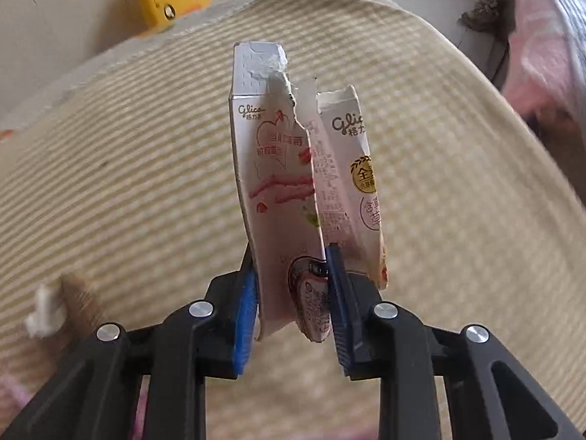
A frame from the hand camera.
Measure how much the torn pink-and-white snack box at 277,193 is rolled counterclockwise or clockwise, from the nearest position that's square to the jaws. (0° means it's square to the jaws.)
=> CCW by 9 degrees
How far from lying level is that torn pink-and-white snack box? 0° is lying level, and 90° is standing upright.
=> 28 degrees
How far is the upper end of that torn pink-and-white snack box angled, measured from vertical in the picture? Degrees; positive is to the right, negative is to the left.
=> -8
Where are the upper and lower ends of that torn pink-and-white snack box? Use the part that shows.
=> 256,40 and 300,345
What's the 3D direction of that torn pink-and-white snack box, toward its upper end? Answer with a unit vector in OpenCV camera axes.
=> (-0.14, -0.98, -0.15)
